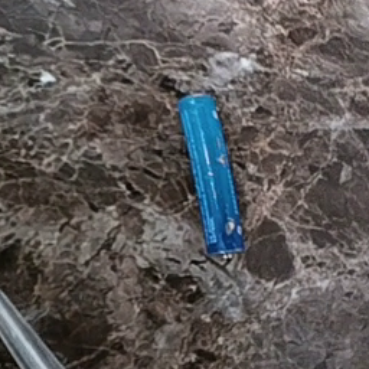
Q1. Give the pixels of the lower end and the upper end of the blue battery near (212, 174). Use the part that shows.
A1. (227, 255) and (194, 94)

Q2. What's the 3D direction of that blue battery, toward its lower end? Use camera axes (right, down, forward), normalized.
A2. x=0.18, y=0.97, z=-0.17

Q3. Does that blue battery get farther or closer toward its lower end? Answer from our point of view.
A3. closer

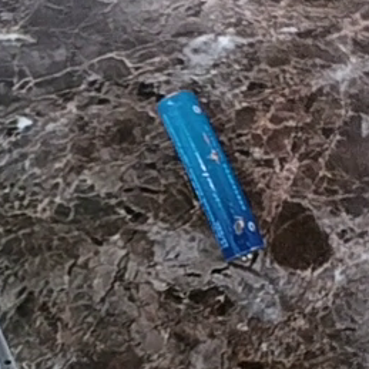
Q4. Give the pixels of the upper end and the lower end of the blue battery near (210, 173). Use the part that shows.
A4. (171, 94) and (246, 255)

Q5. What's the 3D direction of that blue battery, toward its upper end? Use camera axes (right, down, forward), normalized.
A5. x=-0.41, y=-0.89, z=0.20

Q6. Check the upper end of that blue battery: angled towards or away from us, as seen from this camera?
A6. away

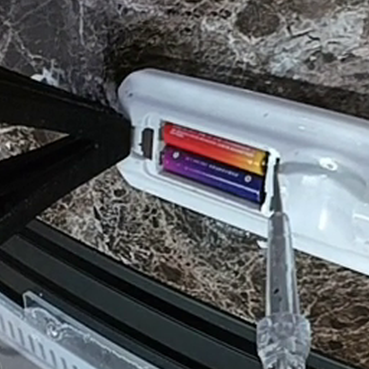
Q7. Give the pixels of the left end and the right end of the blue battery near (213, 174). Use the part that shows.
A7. (161, 155) and (265, 192)

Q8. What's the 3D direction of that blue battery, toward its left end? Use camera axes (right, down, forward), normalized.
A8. x=-0.81, y=-0.30, z=0.50

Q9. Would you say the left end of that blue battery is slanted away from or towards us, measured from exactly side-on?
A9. away

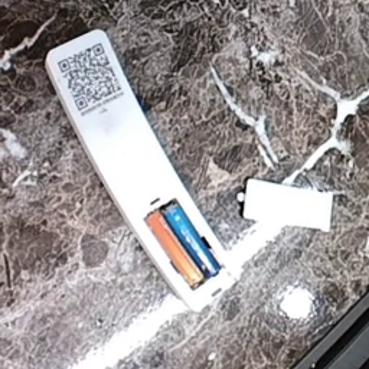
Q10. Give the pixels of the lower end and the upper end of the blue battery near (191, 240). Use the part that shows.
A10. (216, 275) and (168, 205)

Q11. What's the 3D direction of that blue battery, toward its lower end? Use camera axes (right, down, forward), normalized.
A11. x=0.52, y=0.84, z=0.18

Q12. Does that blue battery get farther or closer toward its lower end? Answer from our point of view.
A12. farther

